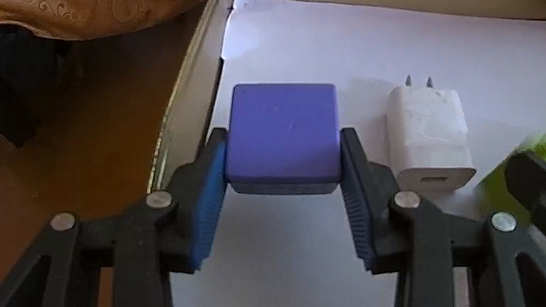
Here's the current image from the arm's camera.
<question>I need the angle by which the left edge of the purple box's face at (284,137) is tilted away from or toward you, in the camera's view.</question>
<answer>0°.</answer>
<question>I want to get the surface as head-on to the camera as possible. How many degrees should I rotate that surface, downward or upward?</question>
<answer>Turn it downward by 22°.</answer>
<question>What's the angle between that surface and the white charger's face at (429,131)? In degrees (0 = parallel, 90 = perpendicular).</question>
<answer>12°.</answer>
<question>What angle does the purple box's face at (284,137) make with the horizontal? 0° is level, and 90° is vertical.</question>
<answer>8°.</answer>
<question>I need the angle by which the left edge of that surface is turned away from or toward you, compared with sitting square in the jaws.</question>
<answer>Away from me by 1°.</answer>
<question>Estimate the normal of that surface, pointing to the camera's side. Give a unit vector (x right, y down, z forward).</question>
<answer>[-0.03, -0.33, -0.94]</answer>
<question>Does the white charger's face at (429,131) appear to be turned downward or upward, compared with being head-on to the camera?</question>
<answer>Upward.</answer>
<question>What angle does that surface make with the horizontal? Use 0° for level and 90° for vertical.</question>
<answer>5°.</answer>
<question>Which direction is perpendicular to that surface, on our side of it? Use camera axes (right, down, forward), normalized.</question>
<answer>[-0.07, -0.52, -0.85]</answer>
